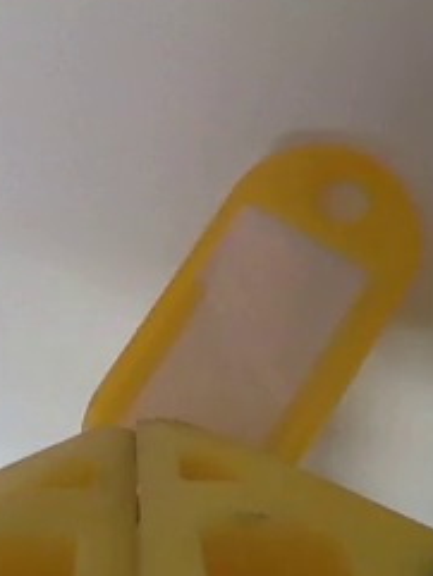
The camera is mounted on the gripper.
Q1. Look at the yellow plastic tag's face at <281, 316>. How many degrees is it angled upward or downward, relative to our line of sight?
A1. down by 14°

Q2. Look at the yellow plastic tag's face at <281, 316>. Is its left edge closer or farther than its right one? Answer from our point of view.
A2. farther

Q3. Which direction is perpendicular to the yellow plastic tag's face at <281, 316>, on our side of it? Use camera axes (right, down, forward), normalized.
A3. [-0.23, 0.22, -0.95]

